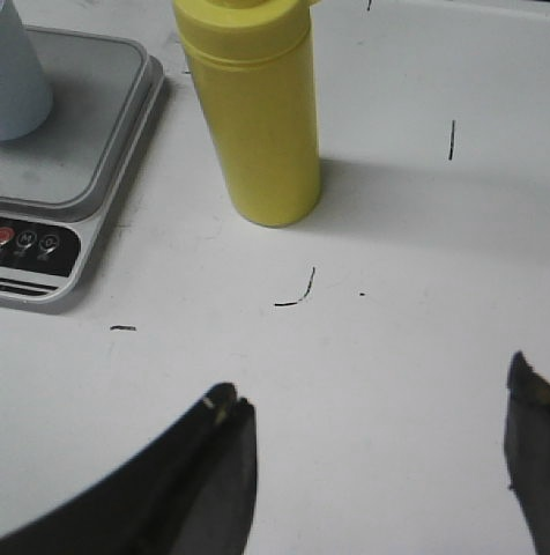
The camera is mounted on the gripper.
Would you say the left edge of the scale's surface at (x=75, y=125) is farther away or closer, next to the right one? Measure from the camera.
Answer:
farther away
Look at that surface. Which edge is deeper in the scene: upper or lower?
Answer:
upper
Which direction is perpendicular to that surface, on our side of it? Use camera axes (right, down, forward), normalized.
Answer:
x=-0.08, y=-0.43, z=-0.90
